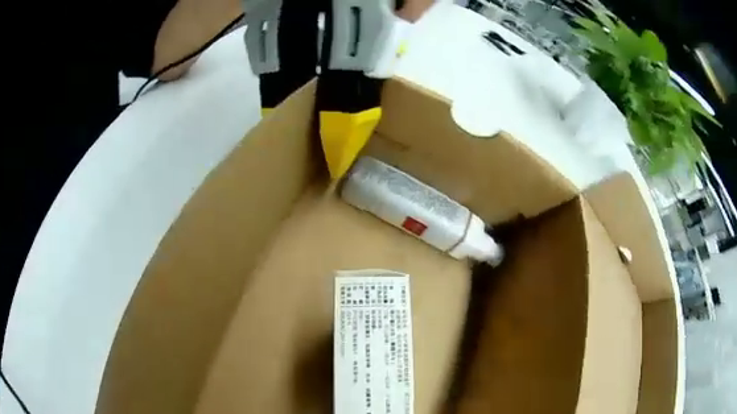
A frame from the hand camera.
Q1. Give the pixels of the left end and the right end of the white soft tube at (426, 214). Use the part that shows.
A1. (346, 175) and (501, 260)

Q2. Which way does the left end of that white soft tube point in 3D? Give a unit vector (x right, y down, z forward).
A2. x=-0.90, y=-0.44, z=0.00

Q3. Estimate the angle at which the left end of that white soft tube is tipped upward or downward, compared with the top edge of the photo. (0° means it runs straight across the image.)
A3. Up by 29 deg

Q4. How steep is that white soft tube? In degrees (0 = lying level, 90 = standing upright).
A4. 2 deg

